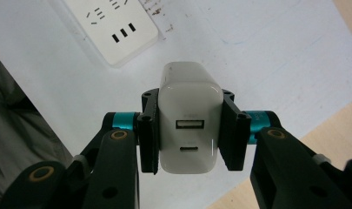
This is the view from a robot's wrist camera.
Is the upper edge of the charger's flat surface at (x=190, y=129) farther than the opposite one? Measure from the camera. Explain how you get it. Normal (right, down, forward): x=0.06, y=0.29, z=-0.95
Result: no
